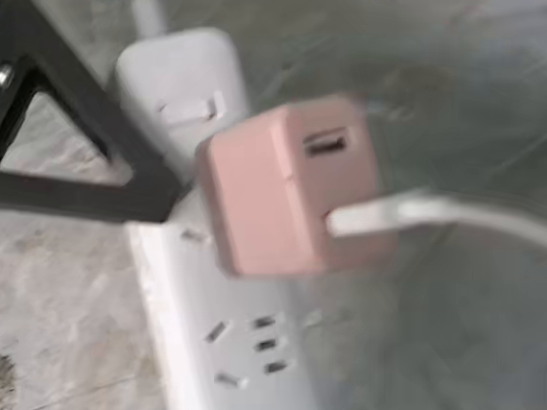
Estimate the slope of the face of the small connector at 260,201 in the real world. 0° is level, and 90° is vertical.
44 deg
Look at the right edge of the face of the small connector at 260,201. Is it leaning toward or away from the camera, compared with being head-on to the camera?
toward
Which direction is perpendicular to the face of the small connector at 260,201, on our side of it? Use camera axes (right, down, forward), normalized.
[-0.51, 0.19, -0.84]
